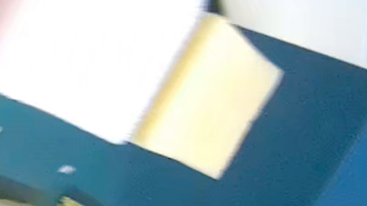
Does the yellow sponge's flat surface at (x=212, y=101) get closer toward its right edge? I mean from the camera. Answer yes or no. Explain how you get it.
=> Normal (right, down, forward): x=0.84, y=0.44, z=-0.33
Result: no
